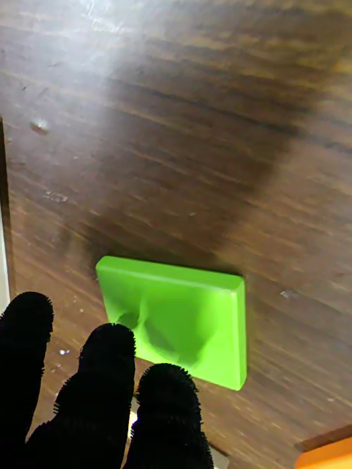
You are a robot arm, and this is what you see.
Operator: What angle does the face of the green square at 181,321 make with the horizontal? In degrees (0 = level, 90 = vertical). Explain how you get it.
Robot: Normal (right, down, forward): (-0.38, 0.54, -0.75)
Up: (-0.36, 0.55, -0.76)
Result: 1°.
